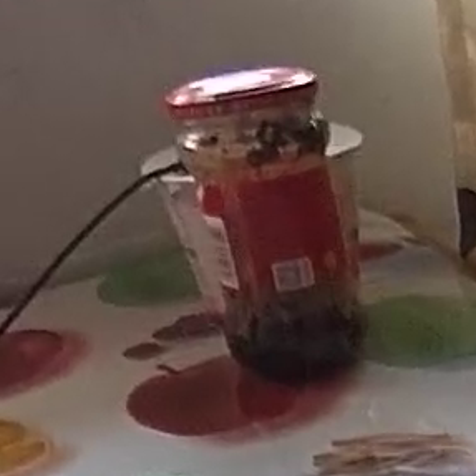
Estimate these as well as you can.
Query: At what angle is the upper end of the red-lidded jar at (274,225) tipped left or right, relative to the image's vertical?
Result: Left by 15°
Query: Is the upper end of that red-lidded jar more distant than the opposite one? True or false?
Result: False
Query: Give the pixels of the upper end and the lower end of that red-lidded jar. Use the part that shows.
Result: (230,73) and (311,380)
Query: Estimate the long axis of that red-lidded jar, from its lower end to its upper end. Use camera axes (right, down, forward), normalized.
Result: (-0.23, -0.93, -0.28)
